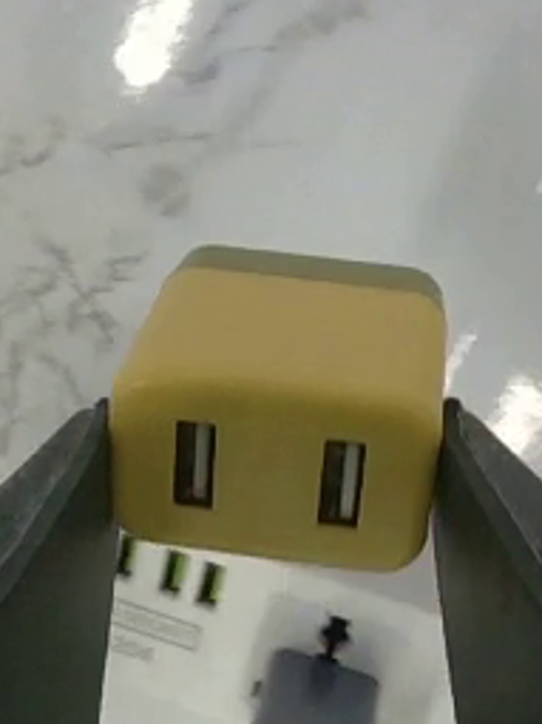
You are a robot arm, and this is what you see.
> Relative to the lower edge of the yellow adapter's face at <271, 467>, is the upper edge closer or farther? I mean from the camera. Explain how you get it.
Normal (right, down, forward): (-0.13, 0.42, -0.90)
Result: closer
